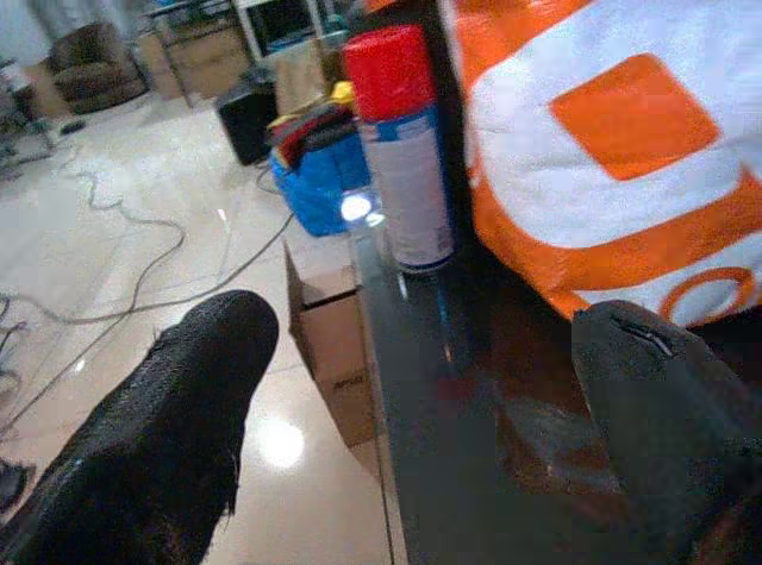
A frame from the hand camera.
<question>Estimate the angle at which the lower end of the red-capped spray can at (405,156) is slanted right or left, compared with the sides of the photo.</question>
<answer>Right by 12 deg.</answer>
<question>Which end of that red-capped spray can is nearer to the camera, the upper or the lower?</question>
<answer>The upper end.</answer>
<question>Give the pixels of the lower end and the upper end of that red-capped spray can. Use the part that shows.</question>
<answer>(429,270) and (379,29)</answer>
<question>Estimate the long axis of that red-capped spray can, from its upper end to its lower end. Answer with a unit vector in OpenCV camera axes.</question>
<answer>(0.22, 0.74, 0.63)</answer>
